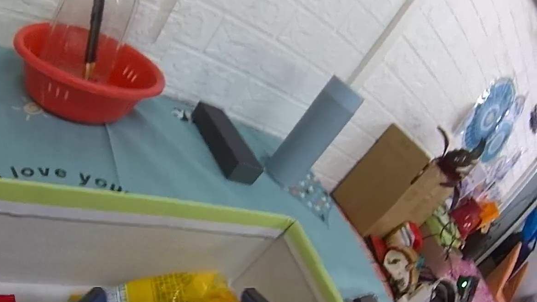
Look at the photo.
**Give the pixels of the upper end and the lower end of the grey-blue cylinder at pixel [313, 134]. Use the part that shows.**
[349, 87] and [276, 180]

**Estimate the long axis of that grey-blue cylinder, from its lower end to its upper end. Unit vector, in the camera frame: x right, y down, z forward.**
(0.57, -0.75, -0.32)

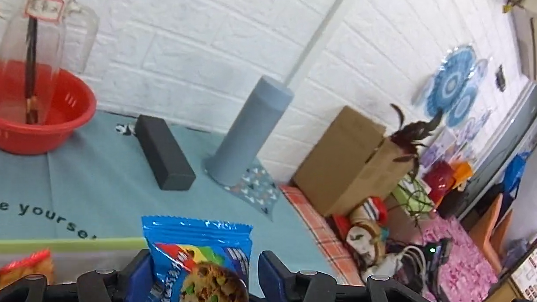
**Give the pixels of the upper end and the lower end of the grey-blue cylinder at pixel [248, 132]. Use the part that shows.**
[278, 81] and [218, 182]

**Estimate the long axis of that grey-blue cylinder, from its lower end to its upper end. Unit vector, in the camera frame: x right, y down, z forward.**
(0.51, -0.79, -0.35)

